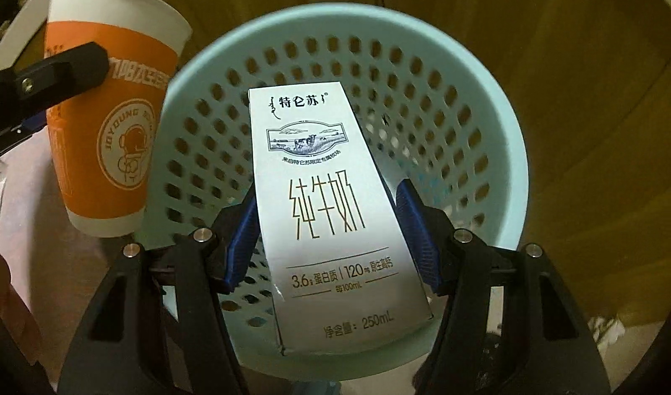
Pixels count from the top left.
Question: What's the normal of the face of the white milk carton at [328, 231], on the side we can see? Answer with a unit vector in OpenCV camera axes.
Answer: [0.07, -0.39, -0.92]

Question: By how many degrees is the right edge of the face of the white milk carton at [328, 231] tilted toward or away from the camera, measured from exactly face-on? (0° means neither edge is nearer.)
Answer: Away by 3 degrees.

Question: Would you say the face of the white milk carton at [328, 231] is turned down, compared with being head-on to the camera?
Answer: No.

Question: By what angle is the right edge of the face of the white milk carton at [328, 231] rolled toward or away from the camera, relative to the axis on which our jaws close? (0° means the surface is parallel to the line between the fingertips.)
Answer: Away by 3 degrees.

